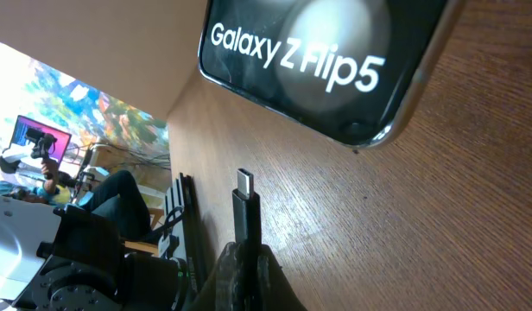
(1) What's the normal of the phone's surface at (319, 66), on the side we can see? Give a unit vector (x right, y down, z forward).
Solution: x=-0.68, y=0.04, z=-0.73
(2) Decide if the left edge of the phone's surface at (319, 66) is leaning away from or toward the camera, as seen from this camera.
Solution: away
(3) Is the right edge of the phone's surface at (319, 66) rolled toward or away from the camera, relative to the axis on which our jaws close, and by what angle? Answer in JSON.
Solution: {"direction": "toward", "degrees": 45}
